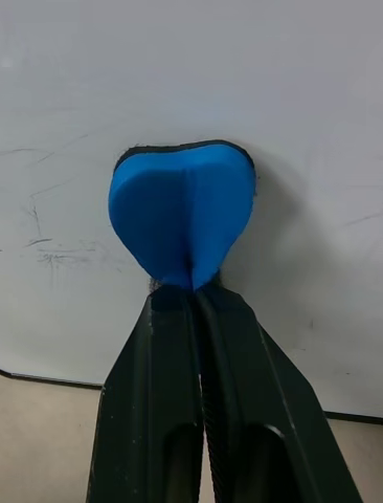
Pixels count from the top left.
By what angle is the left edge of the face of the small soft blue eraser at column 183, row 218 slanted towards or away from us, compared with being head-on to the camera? 1° towards.
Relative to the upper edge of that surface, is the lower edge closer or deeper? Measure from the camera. Deeper.
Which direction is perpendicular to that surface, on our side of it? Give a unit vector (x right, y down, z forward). (0.03, 0.46, -0.89)
